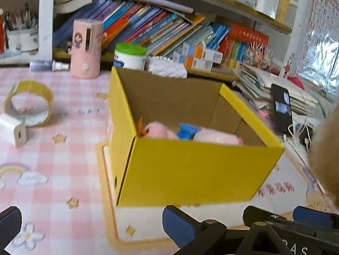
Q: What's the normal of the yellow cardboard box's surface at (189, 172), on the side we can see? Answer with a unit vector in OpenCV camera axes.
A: x=0.28, y=0.58, z=-0.77
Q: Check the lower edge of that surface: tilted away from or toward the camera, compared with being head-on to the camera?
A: away
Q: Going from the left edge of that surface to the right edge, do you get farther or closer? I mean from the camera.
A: farther
